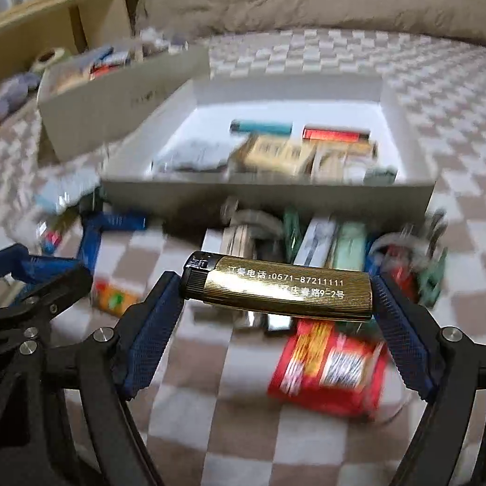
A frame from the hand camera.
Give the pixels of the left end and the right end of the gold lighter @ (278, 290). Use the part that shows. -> (182, 270) and (375, 302)
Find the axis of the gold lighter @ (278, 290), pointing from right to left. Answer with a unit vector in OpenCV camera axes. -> [-0.97, -0.17, 0.16]
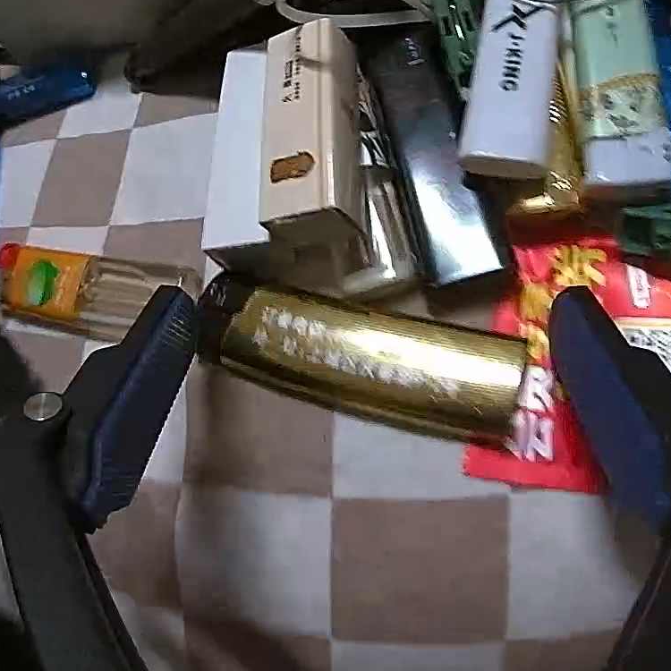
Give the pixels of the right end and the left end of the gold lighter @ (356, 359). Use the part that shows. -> (518, 401) and (198, 305)
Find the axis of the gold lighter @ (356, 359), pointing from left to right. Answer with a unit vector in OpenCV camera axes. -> [0.89, 0.27, -0.36]
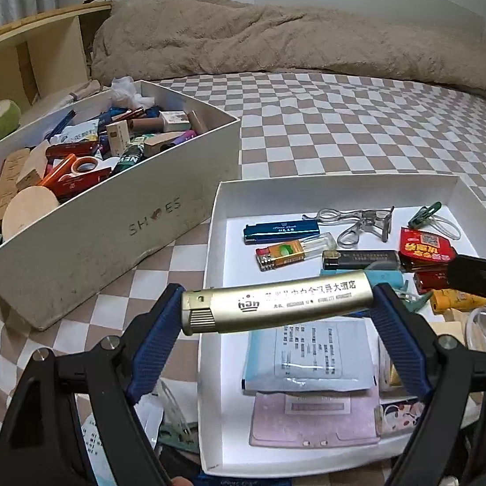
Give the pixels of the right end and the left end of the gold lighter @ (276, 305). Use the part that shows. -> (372, 287) and (180, 315)
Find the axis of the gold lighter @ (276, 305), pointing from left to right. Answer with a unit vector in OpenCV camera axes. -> [0.99, -0.12, -0.01]
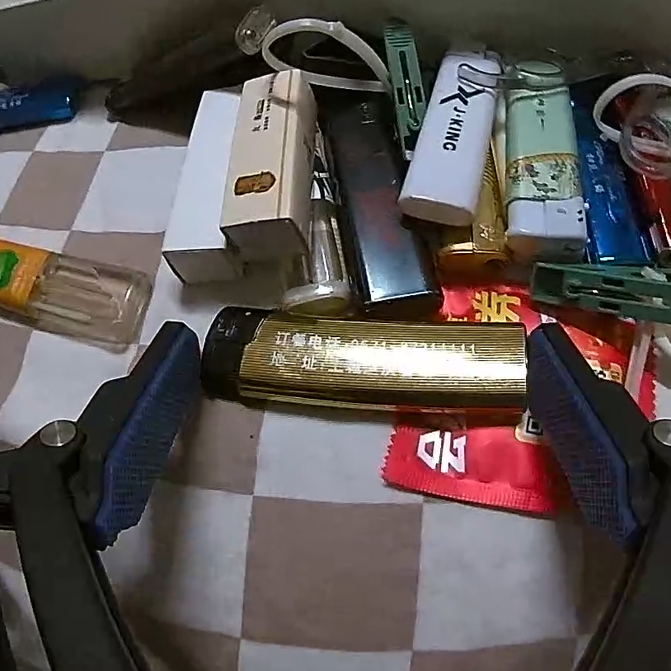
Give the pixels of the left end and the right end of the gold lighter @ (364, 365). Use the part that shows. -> (202, 349) and (526, 369)
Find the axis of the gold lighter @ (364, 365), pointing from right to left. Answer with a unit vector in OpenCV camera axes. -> [-0.99, -0.06, 0.15]
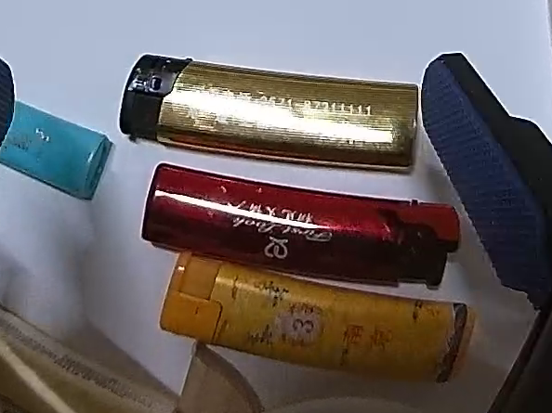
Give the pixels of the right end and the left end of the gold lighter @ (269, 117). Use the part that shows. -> (415, 130) and (123, 94)
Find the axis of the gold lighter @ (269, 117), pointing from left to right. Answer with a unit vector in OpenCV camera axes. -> [0.99, 0.15, -0.05]
